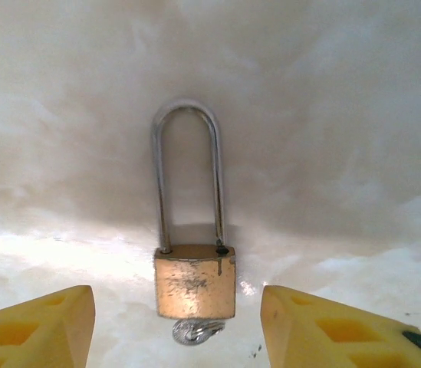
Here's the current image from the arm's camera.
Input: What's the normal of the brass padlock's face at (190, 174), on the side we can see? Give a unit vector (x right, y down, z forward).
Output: x=0.05, y=0.27, z=-0.96
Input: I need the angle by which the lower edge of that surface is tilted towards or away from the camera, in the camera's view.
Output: away by 14°
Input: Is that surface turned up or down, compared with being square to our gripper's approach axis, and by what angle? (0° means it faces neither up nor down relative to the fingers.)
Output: up by 10°
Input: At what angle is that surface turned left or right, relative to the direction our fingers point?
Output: left by 4°
